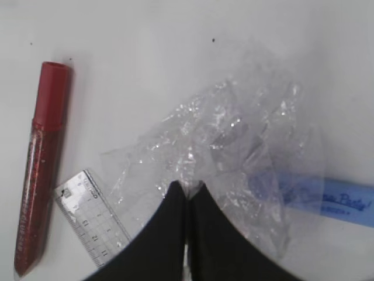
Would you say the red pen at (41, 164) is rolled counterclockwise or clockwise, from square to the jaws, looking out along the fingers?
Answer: Clockwise.
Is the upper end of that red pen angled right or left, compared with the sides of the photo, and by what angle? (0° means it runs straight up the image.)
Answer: 8° right.
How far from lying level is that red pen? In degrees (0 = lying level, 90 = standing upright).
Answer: 0°.
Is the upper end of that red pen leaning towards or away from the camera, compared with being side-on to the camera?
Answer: Towards.
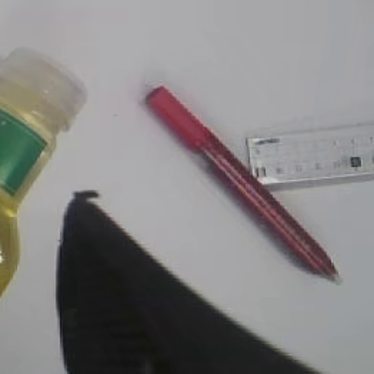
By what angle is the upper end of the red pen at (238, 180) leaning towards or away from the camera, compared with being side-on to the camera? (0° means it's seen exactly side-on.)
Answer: 26° towards.
